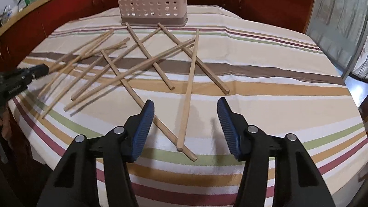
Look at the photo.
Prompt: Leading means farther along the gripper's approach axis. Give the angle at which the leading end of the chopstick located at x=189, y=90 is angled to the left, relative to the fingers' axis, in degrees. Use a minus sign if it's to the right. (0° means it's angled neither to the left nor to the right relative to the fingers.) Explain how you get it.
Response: Ends: upper x=198, y=29; lower x=179, y=151
Axis, lower to upper (right, down, forward): (0.15, -0.83, 0.55)
Fingers: (0.00, -0.50, 0.87)
Result: -9

